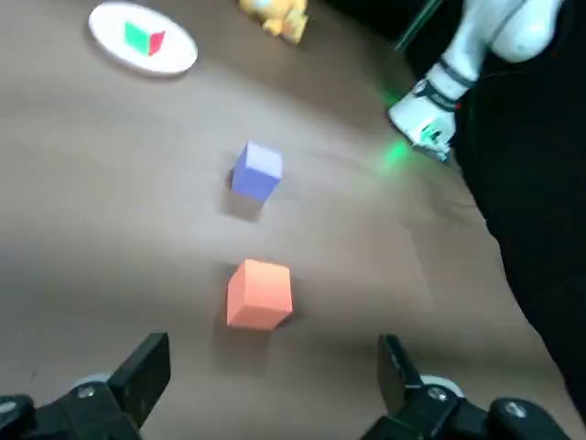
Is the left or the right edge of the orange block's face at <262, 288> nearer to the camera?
left
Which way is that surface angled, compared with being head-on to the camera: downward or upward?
up
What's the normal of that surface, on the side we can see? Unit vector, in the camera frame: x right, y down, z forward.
[0.47, -0.55, -0.69]
